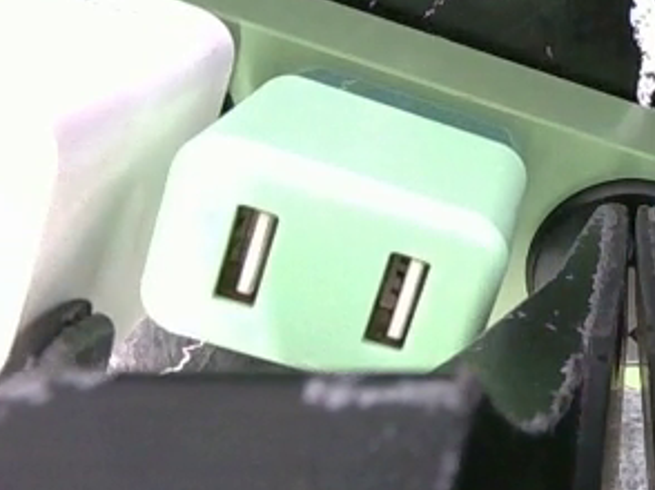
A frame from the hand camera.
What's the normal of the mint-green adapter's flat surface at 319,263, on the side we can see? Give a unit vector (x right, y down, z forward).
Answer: x=-0.22, y=0.37, z=-0.90
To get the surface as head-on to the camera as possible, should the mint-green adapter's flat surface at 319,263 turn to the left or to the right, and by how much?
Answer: Turn it 14 degrees right
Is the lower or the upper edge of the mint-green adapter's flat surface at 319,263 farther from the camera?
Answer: Lower
